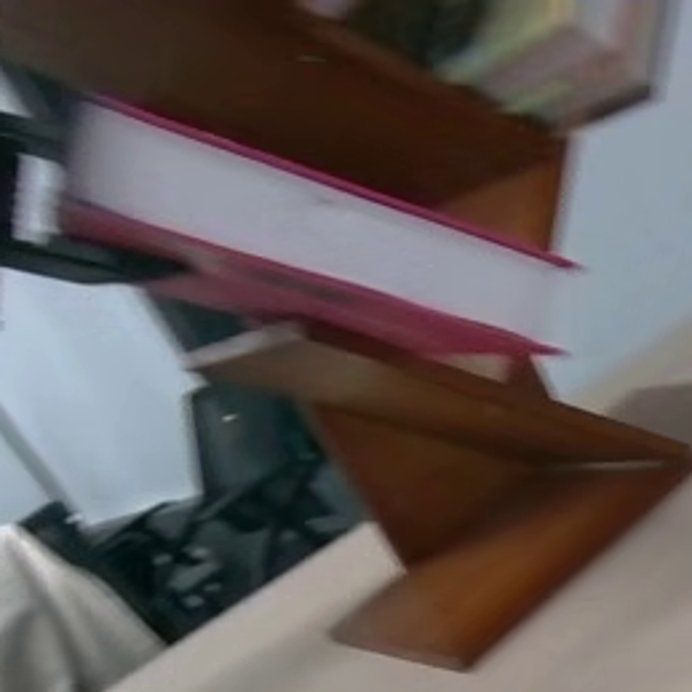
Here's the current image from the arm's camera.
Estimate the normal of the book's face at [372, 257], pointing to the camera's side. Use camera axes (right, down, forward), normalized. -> (0.28, 0.01, -0.96)
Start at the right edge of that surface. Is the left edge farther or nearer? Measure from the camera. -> Nearer
